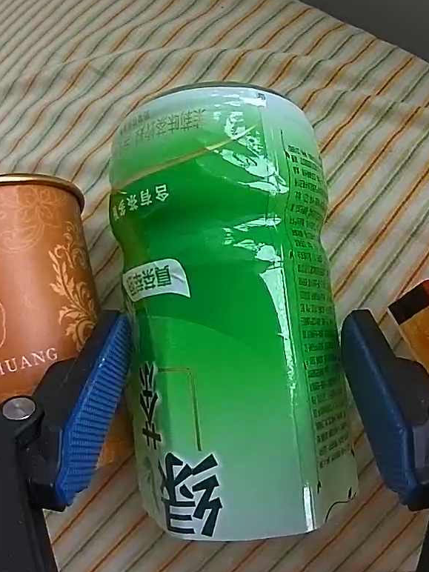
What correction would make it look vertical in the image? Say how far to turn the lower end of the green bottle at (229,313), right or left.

Turn it left by 5°.

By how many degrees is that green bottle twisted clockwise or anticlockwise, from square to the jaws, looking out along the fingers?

Anticlockwise by 7°.

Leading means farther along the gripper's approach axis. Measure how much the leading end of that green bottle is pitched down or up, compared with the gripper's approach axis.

Up by 57°.

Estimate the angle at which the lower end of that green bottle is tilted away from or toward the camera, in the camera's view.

Toward by 6°.

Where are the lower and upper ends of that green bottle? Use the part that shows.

(252,539) and (209,84)

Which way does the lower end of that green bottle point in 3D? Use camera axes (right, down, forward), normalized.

x=0.09, y=0.99, z=-0.14

